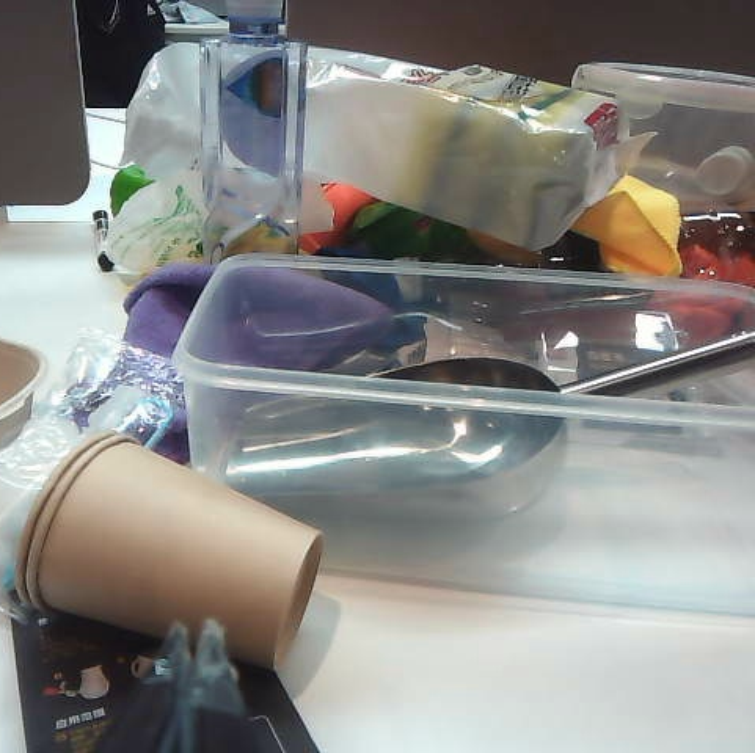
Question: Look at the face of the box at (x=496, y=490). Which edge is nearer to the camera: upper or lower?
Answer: the upper edge

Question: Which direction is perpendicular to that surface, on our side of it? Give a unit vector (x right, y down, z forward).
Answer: (-0.01, 0.56, -0.83)

